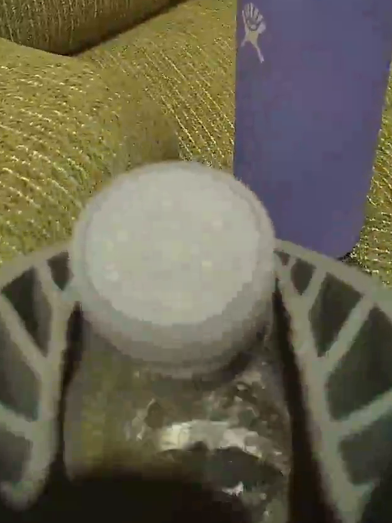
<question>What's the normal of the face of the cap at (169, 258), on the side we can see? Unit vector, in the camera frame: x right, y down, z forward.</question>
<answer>(0.03, -0.32, -0.95)</answer>
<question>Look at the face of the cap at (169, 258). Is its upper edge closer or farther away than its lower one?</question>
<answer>farther away</answer>
